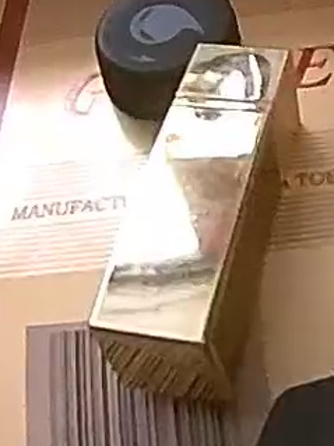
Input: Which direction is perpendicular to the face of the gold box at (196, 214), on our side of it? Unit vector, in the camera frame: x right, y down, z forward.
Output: [-0.16, -0.59, -0.79]
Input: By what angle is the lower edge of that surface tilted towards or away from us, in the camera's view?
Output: Towards us by 37°
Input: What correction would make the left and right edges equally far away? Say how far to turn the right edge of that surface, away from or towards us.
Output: Turn it away from us by 10°
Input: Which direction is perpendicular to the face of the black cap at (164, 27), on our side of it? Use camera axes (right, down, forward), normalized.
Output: [-0.19, -0.60, -0.78]
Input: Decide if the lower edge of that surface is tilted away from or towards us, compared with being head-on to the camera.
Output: Towards us
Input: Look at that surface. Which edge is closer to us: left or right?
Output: The right edge
